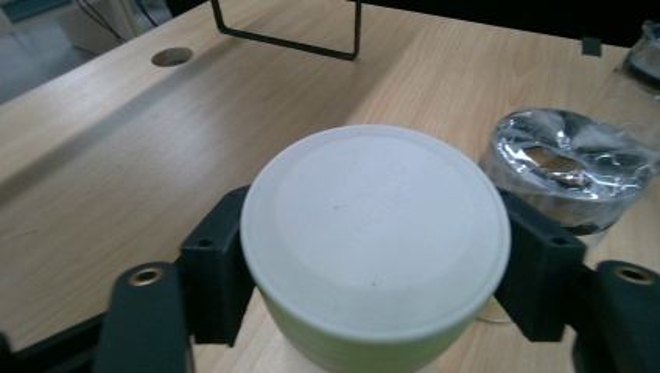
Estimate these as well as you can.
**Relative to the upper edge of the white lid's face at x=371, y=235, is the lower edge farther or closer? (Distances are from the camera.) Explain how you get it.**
Normal (right, down, forward): x=-0.01, y=-0.64, z=-0.77
Result: Closer

